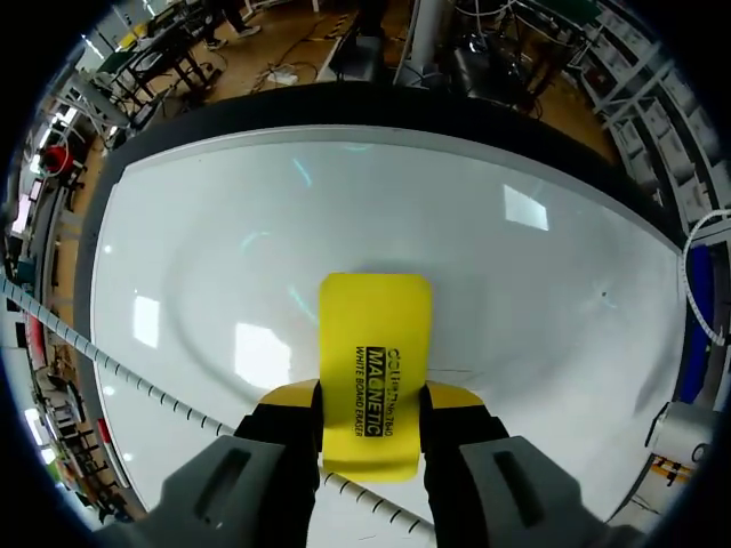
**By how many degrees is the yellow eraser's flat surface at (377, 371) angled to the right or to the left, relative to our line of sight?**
4° right.

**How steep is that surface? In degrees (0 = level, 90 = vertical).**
3°.

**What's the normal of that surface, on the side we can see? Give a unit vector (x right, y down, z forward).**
[0.02, -0.14, -0.99]

